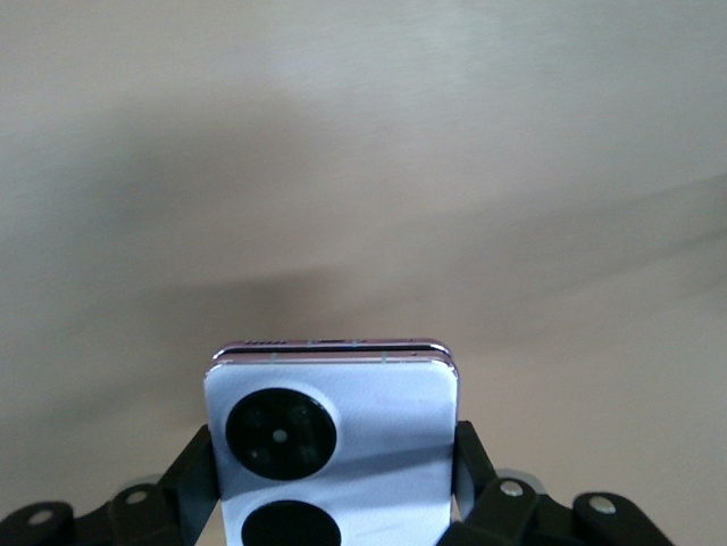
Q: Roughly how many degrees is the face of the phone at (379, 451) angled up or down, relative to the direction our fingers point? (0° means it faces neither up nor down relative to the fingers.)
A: Down by 9 degrees.
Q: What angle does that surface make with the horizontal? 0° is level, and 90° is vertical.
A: 7 degrees.
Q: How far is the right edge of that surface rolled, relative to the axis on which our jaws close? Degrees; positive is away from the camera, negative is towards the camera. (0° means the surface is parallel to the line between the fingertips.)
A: 2
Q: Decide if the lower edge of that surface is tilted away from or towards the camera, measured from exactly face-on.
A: Away.
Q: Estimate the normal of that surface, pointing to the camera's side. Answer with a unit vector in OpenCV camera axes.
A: [0.04, 0.26, -0.96]
